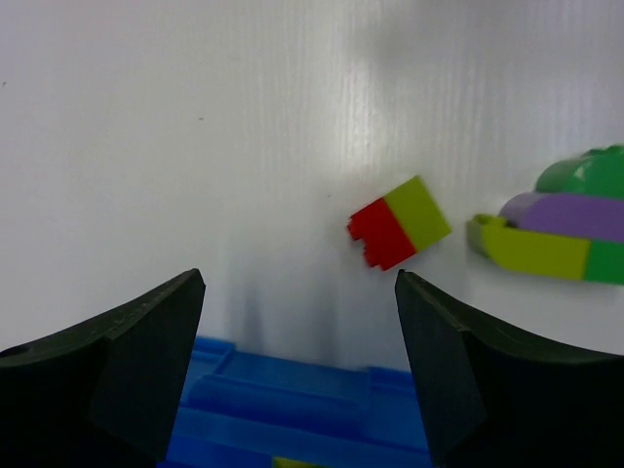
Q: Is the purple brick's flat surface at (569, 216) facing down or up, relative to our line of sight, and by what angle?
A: Down by 4°.
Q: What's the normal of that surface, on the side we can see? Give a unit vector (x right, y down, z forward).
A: (-0.16, 0.10, -0.98)
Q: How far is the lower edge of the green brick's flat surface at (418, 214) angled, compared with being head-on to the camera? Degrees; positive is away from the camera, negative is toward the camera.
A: 2
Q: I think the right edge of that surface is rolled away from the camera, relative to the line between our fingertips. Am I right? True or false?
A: False.
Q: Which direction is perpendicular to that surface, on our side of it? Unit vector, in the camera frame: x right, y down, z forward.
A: (-0.15, 0.08, -0.99)
